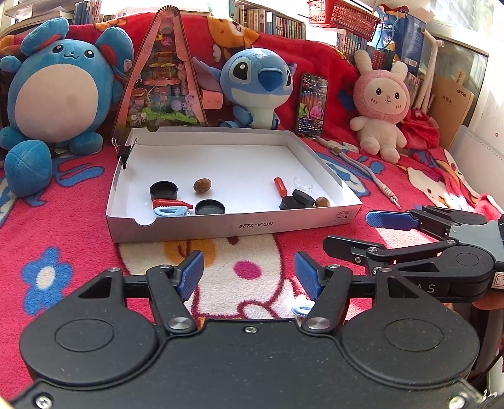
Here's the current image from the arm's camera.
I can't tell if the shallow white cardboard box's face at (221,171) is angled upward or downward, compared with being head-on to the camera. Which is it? up
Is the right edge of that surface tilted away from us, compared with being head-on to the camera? yes
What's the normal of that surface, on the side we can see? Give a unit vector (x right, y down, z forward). x=0.20, y=-0.77, z=-0.61
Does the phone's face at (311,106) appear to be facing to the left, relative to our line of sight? no
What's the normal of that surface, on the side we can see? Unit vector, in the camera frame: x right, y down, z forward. x=0.26, y=0.31, z=-0.91
